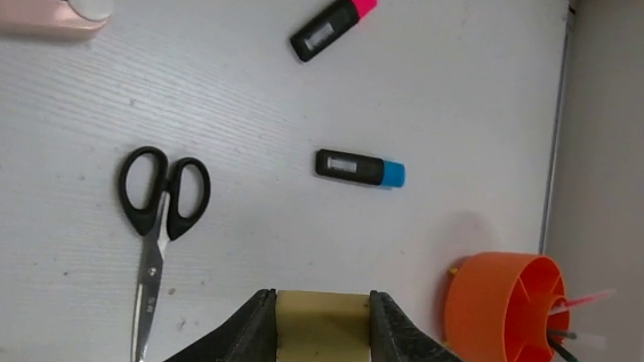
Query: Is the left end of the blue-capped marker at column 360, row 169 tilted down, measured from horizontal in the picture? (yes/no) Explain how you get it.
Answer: Ends: left column 315, row 161; right column 405, row 178
Result: no
